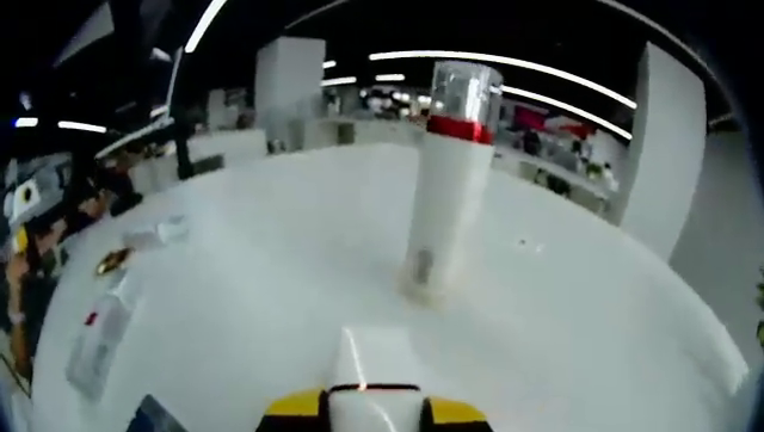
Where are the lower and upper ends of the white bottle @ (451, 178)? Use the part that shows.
(427, 298) and (465, 61)
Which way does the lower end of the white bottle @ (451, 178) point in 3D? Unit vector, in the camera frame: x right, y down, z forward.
x=-0.07, y=0.93, z=0.35
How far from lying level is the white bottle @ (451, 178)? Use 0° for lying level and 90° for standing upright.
87°
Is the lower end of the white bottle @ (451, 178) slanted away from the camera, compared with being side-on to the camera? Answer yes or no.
yes
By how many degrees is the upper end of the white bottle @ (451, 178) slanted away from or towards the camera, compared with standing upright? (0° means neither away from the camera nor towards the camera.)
3° away from the camera
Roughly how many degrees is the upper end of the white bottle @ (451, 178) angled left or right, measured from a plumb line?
1° left
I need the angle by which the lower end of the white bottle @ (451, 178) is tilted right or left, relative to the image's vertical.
9° left
